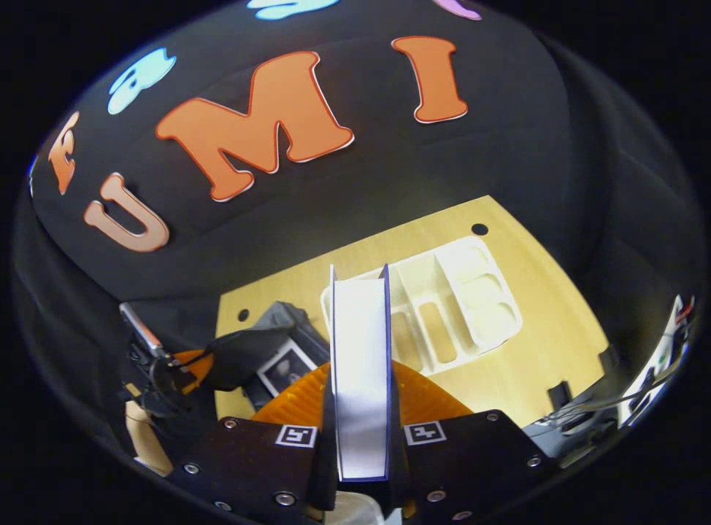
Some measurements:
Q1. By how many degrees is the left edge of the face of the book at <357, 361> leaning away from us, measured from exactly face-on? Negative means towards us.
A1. -2

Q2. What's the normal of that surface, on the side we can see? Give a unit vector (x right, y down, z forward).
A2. x=0.03, y=-0.36, z=-0.93

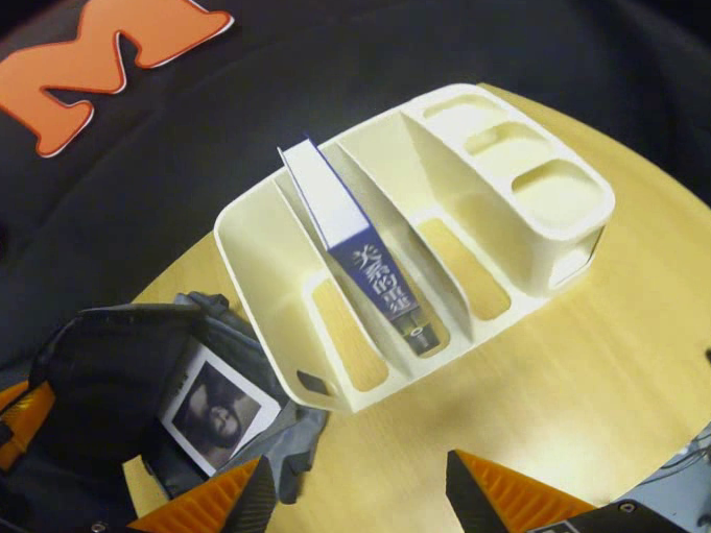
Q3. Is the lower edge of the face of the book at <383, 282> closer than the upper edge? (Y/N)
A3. N

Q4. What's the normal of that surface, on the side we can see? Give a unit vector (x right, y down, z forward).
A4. x=0.34, y=0.67, z=-0.66

